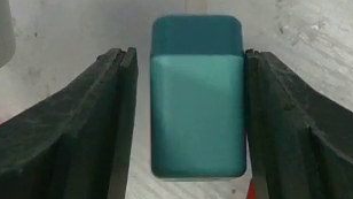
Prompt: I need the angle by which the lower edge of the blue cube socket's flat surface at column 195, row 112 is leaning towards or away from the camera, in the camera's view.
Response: Towards the camera by 7°.

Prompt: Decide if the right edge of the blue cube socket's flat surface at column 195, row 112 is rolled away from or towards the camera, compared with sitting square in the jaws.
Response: Away from the camera.

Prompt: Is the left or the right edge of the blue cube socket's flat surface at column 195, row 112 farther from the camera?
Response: The right edge.

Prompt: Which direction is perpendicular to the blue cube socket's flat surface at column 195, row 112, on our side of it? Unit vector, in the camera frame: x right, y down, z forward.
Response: (0.11, -0.15, -0.98)

